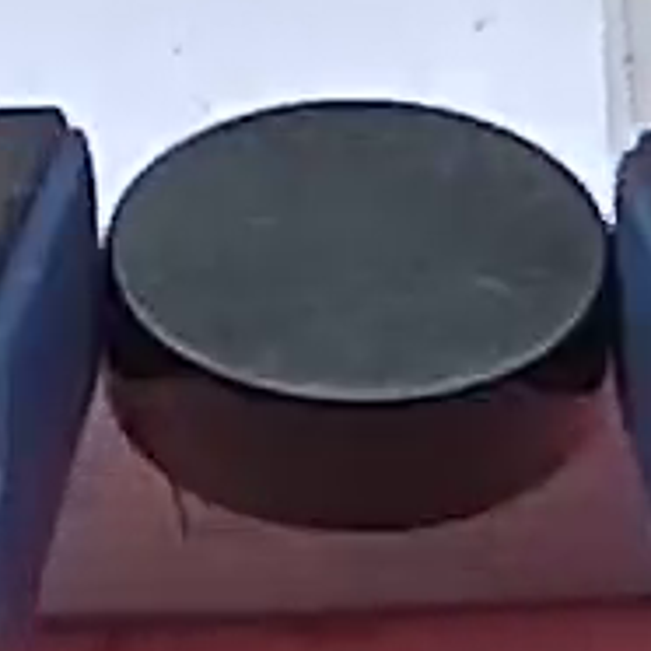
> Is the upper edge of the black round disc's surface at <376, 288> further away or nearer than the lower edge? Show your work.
Normal (right, down, forward): (-0.07, -0.77, -0.63)
Result: further away
